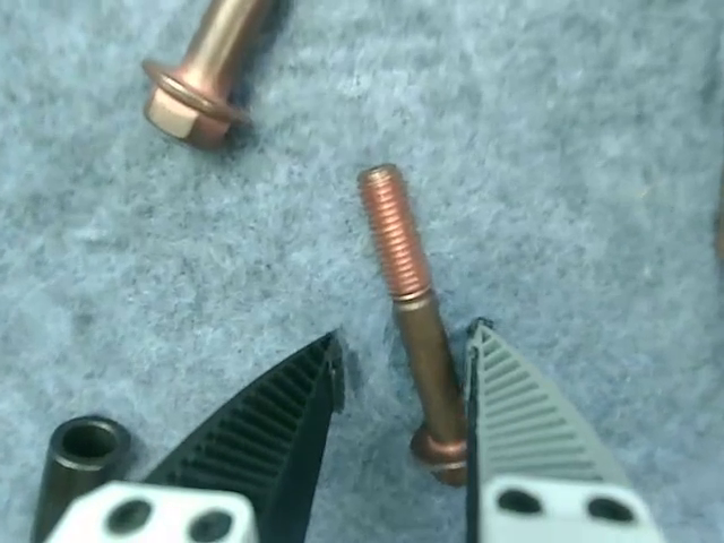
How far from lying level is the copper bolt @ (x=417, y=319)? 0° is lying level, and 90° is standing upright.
3 degrees.

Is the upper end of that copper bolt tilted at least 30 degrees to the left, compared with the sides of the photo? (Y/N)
N

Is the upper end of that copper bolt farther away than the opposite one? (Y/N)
N

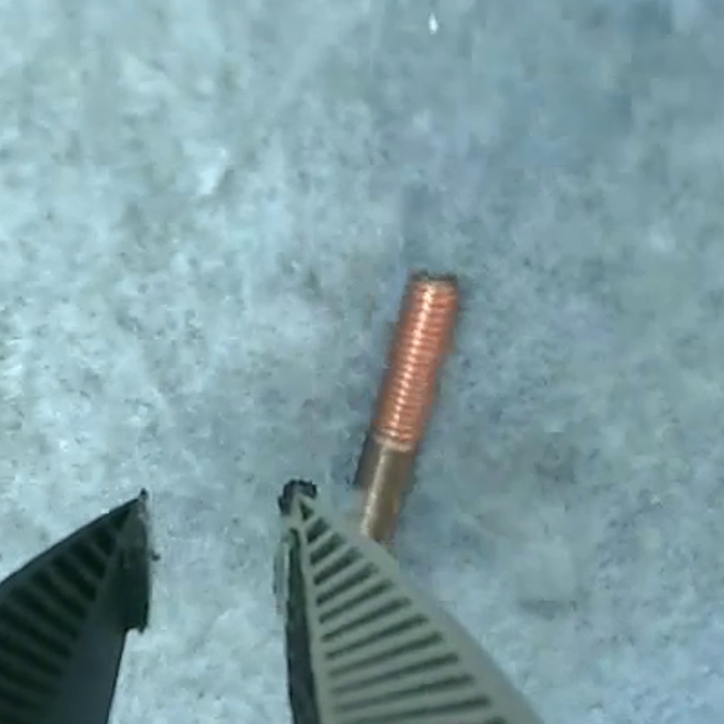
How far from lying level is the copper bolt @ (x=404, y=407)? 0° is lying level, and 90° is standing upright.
1 degree.

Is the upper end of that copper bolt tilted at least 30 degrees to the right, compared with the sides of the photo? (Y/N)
N

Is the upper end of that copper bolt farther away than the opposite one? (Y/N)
N

